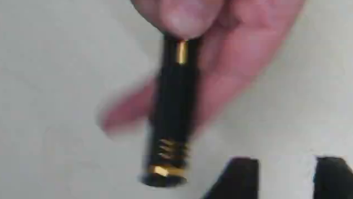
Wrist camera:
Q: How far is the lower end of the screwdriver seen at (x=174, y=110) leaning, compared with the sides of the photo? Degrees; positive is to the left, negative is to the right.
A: 8
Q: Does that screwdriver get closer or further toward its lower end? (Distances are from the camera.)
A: closer
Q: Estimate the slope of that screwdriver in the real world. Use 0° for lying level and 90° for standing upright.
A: 0°
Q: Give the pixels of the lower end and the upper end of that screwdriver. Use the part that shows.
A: (x=163, y=188) and (x=184, y=35)
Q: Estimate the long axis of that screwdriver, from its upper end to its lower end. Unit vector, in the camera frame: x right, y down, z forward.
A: x=-0.13, y=0.96, z=-0.25
